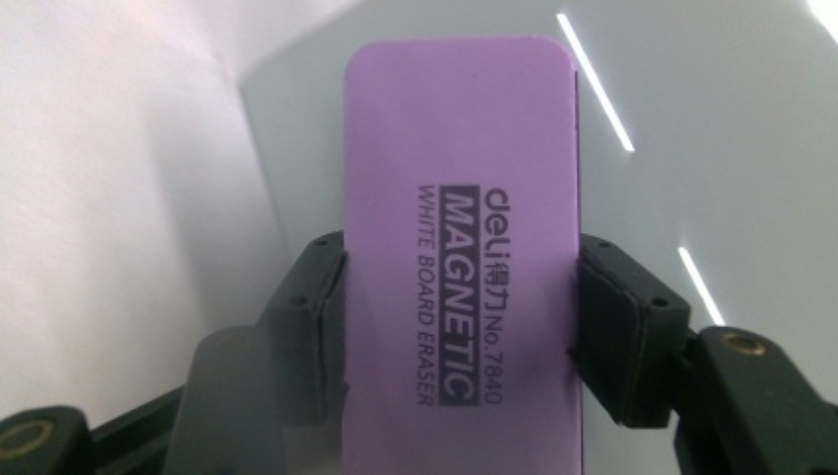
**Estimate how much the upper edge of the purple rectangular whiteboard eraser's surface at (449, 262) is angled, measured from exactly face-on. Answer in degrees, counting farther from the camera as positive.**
0

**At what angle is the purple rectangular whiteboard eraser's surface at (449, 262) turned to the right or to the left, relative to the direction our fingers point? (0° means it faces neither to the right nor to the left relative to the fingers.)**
4 degrees to the left

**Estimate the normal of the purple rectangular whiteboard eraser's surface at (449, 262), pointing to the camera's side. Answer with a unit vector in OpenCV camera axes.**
(-0.05, -0.05, -1.00)

